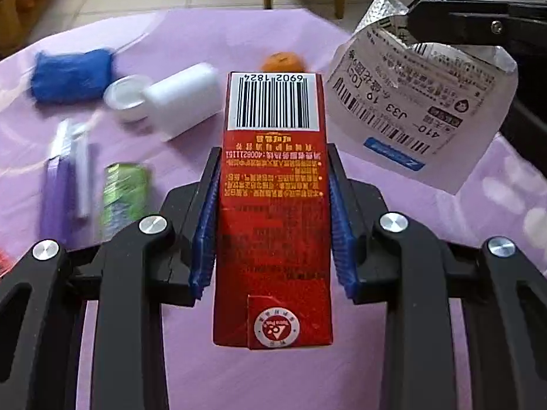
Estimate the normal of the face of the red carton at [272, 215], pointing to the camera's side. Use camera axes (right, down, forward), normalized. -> (0.01, -0.18, -0.98)
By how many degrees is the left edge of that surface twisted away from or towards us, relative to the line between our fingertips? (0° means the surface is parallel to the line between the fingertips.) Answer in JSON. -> {"direction": "none", "degrees": 0}
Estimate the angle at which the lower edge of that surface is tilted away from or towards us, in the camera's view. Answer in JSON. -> {"direction": "towards", "degrees": 9}
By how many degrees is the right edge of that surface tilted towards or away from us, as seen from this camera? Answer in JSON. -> {"direction": "none", "degrees": 0}
